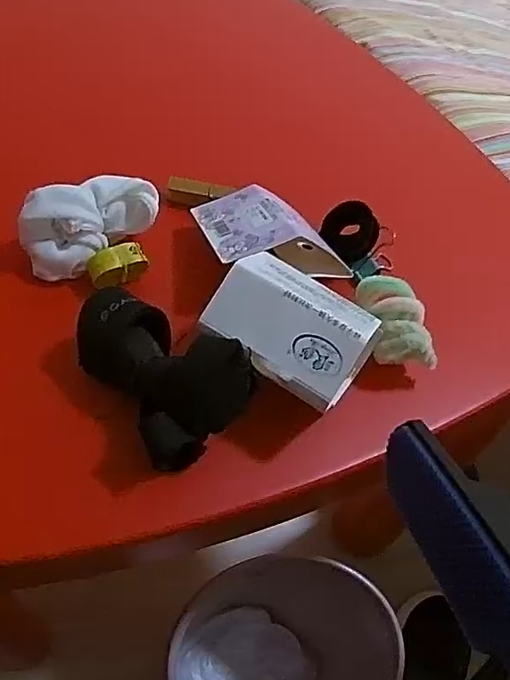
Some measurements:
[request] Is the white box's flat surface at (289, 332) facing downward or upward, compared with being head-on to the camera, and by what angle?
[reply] 10 deg upward
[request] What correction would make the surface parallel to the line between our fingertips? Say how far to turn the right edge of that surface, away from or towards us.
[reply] turn it 19 deg away from us
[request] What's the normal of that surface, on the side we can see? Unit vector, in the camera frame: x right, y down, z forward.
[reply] (-0.14, -0.17, -0.98)
